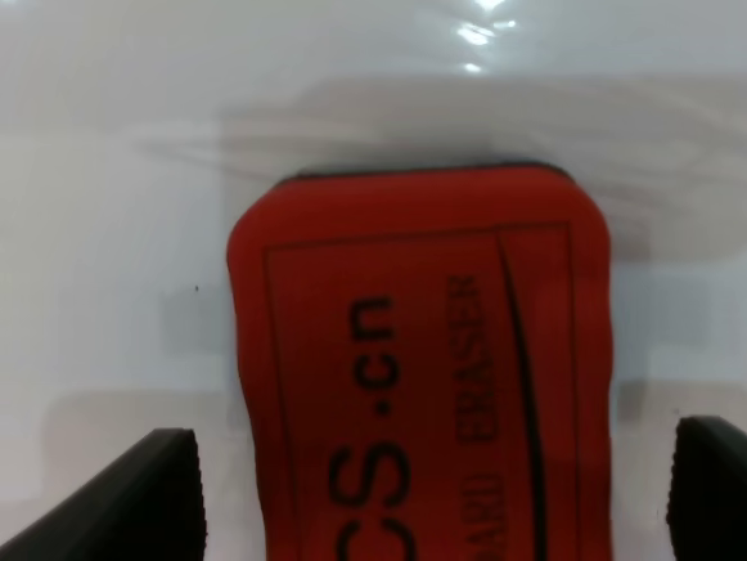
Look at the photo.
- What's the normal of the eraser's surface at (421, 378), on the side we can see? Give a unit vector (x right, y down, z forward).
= (-0.04, 0.20, -0.98)
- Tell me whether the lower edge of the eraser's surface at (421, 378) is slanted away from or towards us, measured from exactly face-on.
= Away
